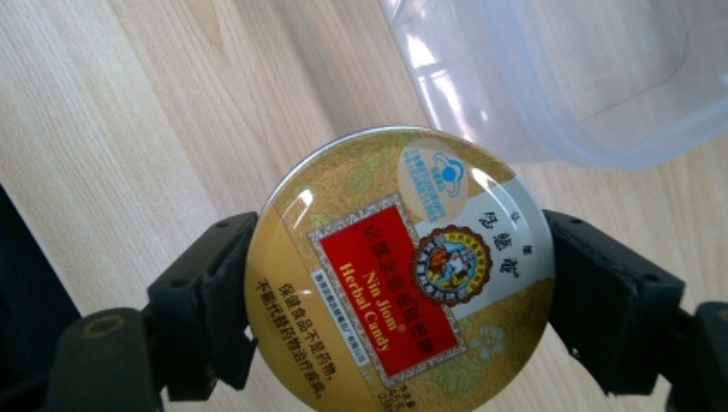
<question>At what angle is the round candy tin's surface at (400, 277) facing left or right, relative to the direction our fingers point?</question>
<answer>3° right.</answer>
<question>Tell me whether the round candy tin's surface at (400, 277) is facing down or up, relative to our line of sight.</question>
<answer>Down.</answer>
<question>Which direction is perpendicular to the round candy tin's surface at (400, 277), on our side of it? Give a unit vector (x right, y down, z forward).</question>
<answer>(0.06, 0.13, -0.99)</answer>
